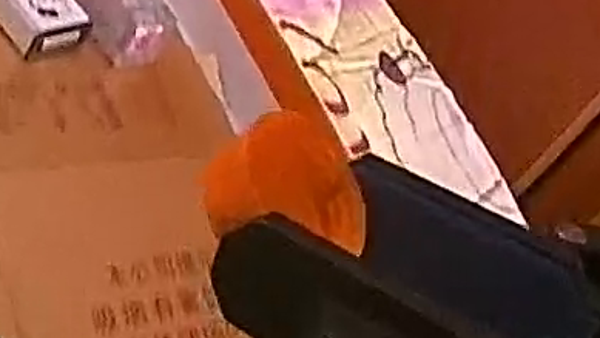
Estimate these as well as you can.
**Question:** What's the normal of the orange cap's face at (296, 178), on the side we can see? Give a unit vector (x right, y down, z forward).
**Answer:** x=0.70, y=-0.25, z=-0.67

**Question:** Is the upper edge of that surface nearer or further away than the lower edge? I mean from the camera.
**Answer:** further away

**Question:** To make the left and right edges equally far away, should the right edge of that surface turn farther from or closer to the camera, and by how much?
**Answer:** turn it 46° closer to the camera

